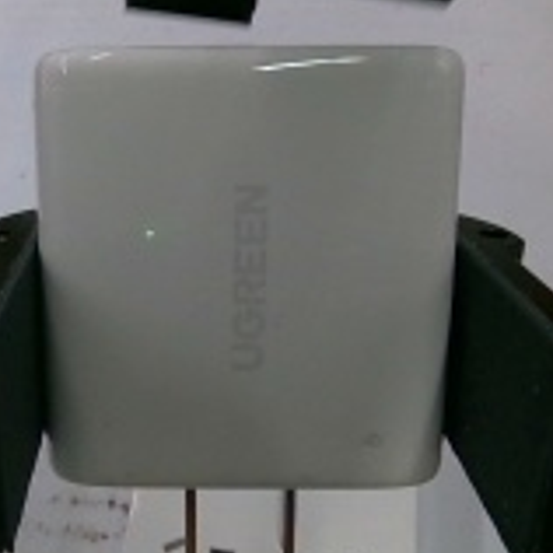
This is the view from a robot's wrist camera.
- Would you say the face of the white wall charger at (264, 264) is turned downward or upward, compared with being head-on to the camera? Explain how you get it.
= Normal (right, down, forward): x=0.11, y=0.20, z=-0.97
Result: Down
